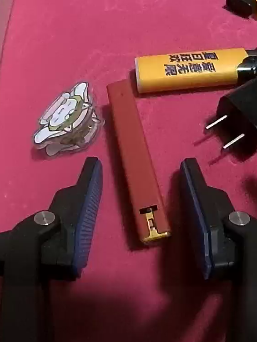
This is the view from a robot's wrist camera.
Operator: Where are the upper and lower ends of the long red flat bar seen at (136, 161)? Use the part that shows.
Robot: (119, 80) and (155, 242)
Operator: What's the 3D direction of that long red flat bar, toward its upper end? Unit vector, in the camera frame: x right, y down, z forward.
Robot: x=-0.19, y=-0.92, z=0.35
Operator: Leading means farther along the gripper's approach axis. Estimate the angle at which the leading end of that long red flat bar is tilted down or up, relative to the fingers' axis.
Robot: up by 40 deg
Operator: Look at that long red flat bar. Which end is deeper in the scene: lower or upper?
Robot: the upper end
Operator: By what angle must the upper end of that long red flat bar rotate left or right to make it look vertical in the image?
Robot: turn it right by 13 deg
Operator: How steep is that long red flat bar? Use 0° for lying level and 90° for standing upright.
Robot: 3 deg
